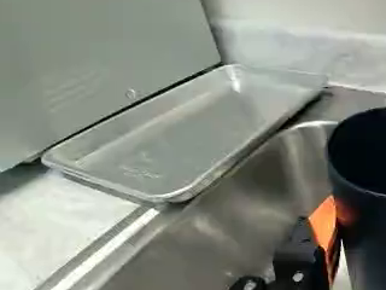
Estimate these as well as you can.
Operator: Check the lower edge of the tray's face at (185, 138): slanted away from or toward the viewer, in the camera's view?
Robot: Toward the viewer.
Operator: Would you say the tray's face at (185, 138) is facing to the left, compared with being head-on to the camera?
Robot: Yes.
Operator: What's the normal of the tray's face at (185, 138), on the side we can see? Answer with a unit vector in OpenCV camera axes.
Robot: x=-0.35, y=-0.82, z=-0.46
